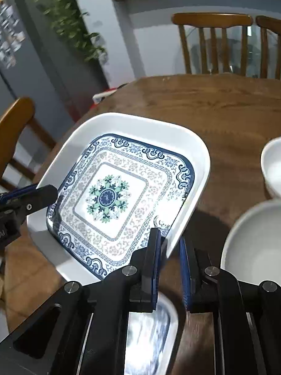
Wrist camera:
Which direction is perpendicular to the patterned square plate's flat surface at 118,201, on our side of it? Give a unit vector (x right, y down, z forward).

[-0.33, -0.34, -0.88]

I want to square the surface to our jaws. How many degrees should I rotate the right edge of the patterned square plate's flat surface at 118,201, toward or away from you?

Turn it 11° away from me

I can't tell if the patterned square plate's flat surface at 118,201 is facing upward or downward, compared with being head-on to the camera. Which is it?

Up

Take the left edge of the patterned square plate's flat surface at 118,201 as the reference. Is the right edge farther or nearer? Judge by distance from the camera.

Nearer

